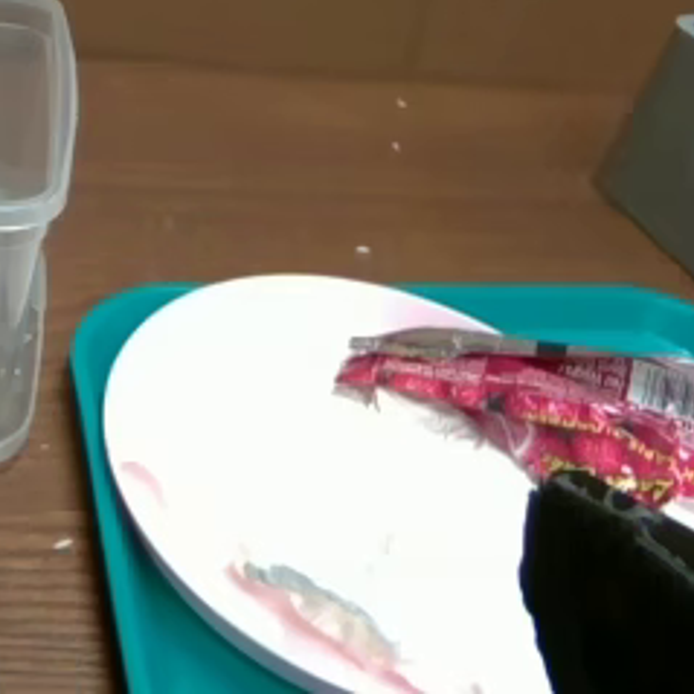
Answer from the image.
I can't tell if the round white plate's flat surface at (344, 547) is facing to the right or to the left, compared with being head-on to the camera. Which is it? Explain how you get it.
Normal (right, down, forward): (0.30, -0.76, -0.58)
Result: Right

